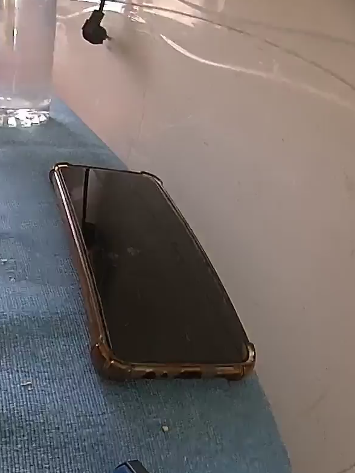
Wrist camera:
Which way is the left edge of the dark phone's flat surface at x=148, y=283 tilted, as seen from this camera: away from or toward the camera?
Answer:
toward the camera
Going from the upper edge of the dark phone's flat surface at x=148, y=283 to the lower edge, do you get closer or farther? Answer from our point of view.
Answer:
closer
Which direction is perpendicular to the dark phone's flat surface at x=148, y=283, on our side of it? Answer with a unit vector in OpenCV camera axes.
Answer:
(0.35, -0.78, -0.51)
